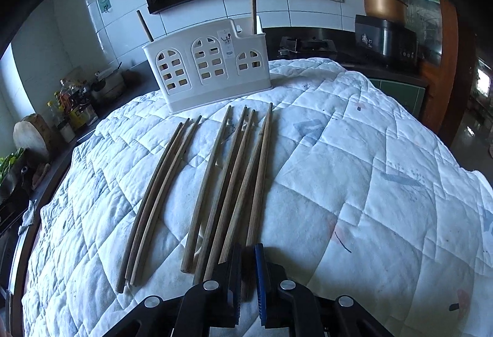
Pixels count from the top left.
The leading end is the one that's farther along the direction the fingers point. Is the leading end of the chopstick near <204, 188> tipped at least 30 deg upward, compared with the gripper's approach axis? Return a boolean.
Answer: true
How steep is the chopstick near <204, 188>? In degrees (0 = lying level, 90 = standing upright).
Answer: 0 deg
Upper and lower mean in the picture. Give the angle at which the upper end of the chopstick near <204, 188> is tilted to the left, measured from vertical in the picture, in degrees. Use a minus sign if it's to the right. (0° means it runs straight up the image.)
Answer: -15
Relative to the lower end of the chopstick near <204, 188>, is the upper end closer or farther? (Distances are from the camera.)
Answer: farther
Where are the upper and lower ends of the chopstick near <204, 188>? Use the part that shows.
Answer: <229, 105> and <184, 272>
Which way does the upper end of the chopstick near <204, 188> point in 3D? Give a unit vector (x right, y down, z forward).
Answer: [0.08, -0.70, 0.71]
